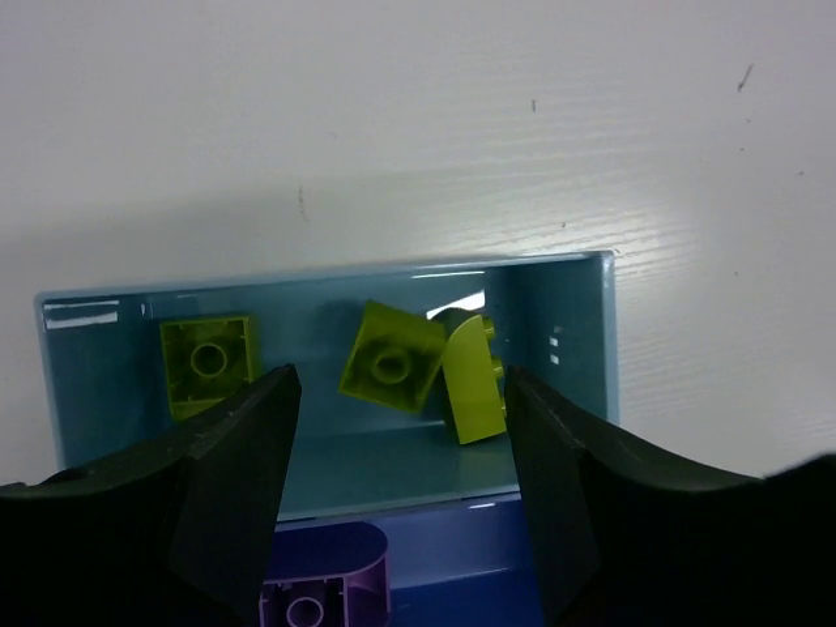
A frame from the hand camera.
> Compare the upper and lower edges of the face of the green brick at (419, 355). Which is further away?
lower
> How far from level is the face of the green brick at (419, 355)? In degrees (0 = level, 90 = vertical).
8°
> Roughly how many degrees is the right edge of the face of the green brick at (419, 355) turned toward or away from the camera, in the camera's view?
away by 3°
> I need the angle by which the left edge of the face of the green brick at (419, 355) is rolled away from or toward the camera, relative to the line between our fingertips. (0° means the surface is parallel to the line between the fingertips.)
toward by 3°
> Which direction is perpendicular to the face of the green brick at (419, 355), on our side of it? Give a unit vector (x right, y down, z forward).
(0.04, 0.19, -0.98)
